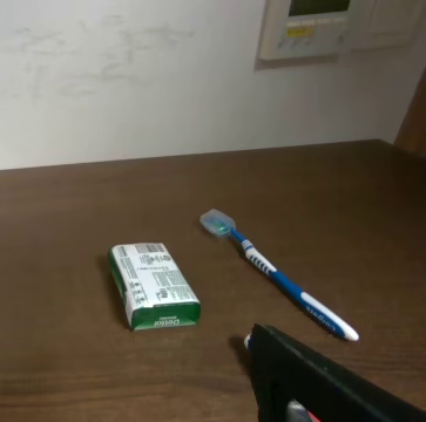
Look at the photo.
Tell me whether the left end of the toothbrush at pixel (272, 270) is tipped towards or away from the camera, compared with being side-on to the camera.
away
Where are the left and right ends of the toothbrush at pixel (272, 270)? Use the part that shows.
(207, 211) and (353, 343)
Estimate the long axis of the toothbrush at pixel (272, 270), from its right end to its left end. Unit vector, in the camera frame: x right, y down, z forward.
x=-0.50, y=-0.48, z=0.72
